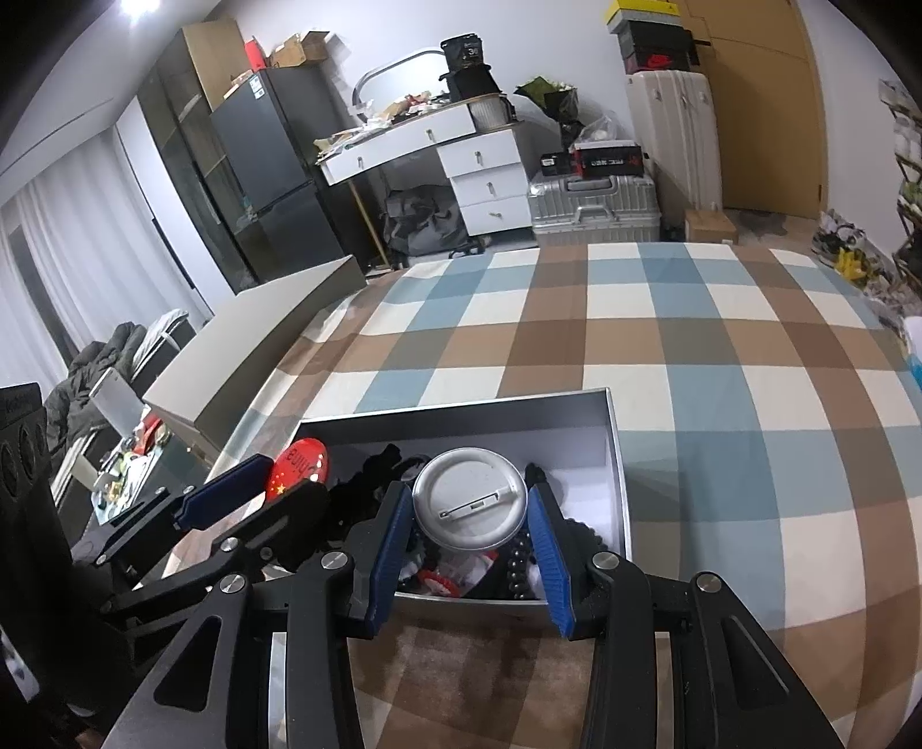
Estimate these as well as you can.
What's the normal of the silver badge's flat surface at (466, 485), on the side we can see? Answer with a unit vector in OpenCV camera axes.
(-0.06, -0.56, -0.83)
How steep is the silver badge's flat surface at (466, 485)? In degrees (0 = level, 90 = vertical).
21°
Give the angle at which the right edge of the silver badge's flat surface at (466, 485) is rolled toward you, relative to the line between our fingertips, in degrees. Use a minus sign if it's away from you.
2
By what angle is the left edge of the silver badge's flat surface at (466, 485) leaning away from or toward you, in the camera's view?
away from me by 3°
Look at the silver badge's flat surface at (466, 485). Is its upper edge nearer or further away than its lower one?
further away
